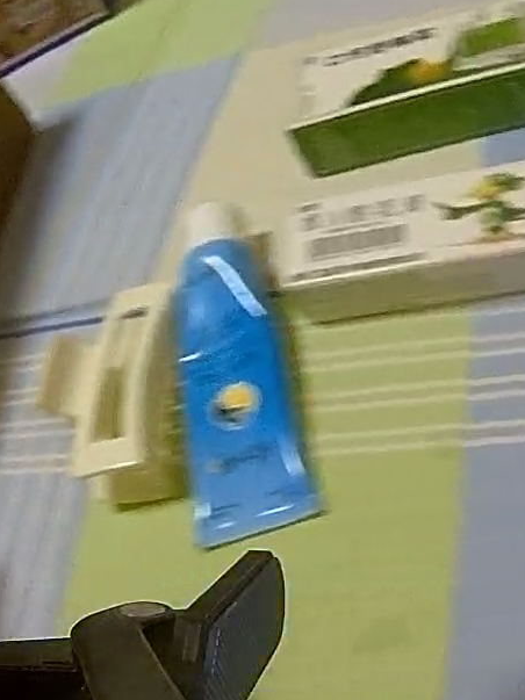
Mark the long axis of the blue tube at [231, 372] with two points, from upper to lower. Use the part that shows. [210, 203] and [259, 539]
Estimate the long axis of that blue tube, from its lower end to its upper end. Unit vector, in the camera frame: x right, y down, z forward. x=-0.15, y=-0.88, z=0.46
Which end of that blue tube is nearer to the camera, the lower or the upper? The lower end
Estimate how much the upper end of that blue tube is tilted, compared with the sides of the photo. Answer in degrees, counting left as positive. 8
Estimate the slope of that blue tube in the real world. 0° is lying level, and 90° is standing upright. 12°
